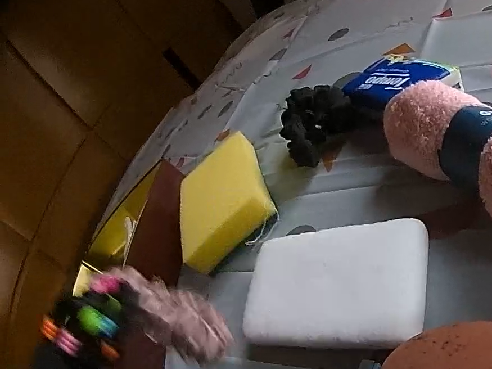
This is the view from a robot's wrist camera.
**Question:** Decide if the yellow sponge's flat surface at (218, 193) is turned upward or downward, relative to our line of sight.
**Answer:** up

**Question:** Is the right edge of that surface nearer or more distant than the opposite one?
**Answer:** nearer

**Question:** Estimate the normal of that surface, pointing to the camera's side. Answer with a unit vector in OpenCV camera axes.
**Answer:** [-0.63, -0.59, -0.50]

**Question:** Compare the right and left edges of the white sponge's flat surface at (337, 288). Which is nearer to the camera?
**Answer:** right

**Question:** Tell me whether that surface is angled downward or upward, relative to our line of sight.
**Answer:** up

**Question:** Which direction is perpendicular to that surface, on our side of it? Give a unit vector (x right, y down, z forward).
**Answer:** [-0.67, -0.57, -0.48]

